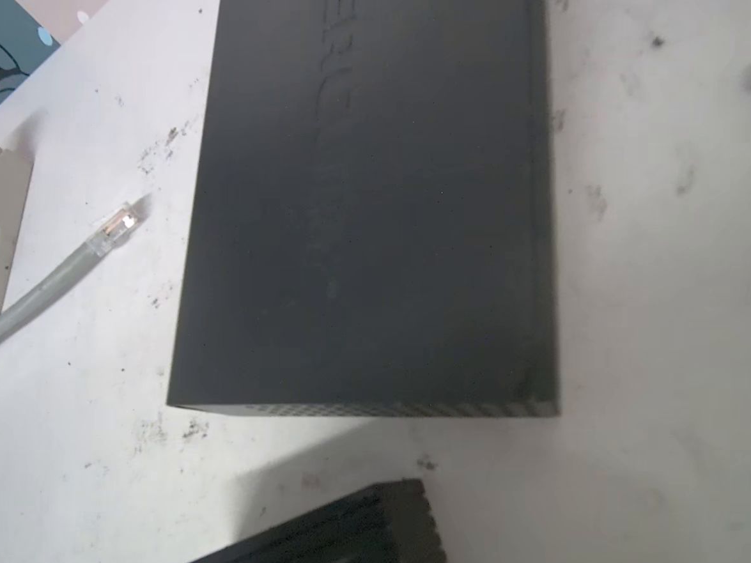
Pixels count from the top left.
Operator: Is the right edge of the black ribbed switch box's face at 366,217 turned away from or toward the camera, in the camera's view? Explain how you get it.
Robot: Normal (right, down, forward): [-0.43, -0.36, -0.83]
Result: toward
